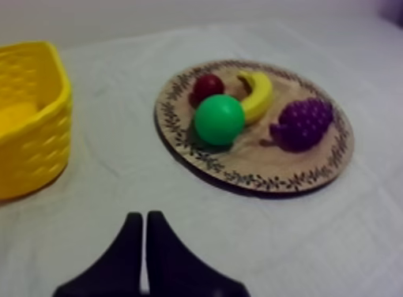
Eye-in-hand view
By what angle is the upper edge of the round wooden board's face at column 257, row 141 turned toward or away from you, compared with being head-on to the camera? 48° away
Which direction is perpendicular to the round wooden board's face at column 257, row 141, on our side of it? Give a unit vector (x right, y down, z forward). [0.05, -0.71, -0.70]
